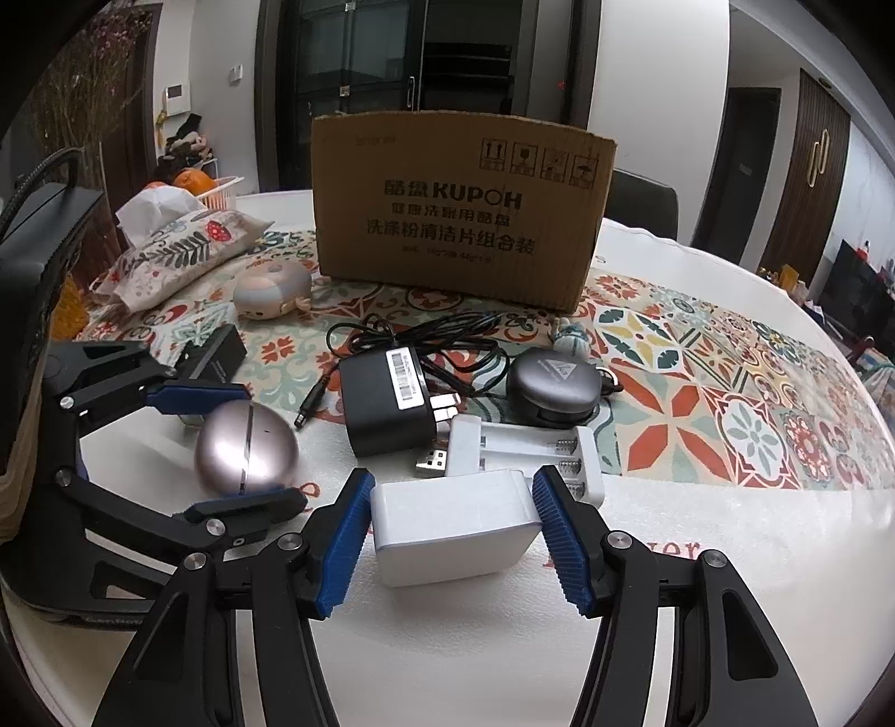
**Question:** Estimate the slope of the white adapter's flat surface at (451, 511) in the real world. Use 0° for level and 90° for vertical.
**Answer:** 1°

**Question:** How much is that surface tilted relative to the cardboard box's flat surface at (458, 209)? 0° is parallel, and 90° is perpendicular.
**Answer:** 87°

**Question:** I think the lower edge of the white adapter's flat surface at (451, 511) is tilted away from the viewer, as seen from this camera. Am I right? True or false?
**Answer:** false

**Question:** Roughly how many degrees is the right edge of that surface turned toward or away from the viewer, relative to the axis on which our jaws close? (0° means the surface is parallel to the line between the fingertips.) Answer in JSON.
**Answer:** {"direction": "away", "degrees": 4}

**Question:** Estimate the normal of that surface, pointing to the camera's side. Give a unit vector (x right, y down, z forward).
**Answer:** (0.07, -0.77, -0.64)

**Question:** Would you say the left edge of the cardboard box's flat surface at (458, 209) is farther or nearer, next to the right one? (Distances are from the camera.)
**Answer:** farther

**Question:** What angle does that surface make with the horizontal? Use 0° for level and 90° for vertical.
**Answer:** 88°

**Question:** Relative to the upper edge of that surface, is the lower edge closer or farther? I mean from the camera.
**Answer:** farther

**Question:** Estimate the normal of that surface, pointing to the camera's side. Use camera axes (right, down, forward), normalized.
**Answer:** (-0.16, 0.66, -0.73)

